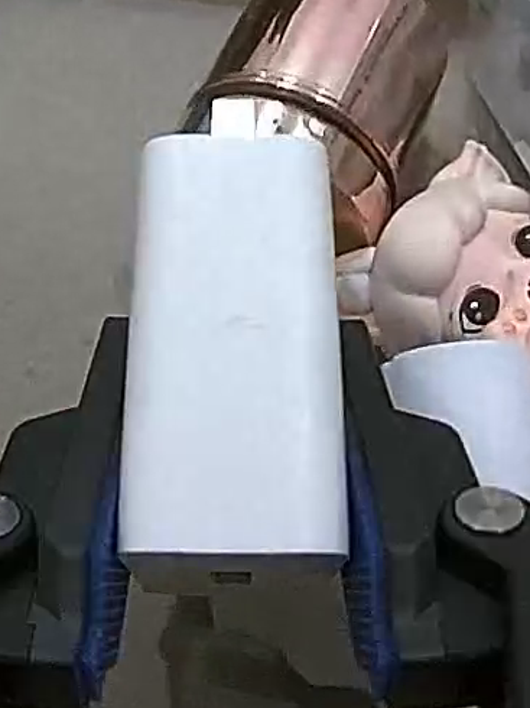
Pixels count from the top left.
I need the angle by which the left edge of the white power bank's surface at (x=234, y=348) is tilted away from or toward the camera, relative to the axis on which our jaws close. 2° away
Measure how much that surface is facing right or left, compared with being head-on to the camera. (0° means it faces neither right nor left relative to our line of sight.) 2° left
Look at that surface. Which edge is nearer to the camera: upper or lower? Lower
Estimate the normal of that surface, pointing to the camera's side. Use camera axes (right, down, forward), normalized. x=0.00, y=-0.39, z=-0.92
